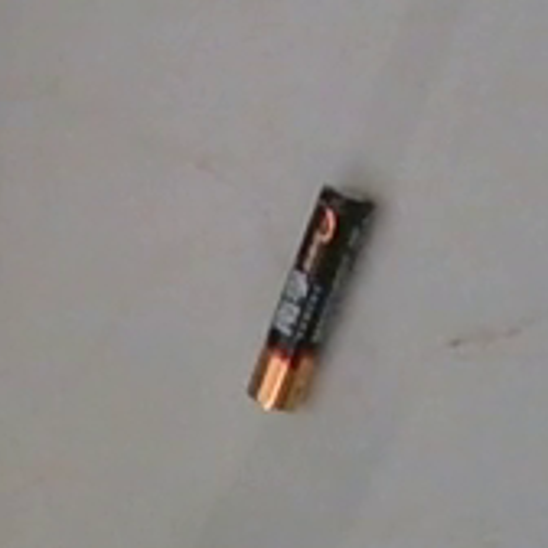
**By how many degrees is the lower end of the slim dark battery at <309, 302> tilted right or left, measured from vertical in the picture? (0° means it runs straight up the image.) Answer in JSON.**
{"direction": "left", "degrees": 19}

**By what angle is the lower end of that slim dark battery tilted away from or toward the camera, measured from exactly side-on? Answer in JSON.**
{"direction": "away", "degrees": 14}

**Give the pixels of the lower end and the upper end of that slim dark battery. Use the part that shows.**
<270, 411> and <347, 194>

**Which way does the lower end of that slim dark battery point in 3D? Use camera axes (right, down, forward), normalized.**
[-0.32, 0.92, 0.23]

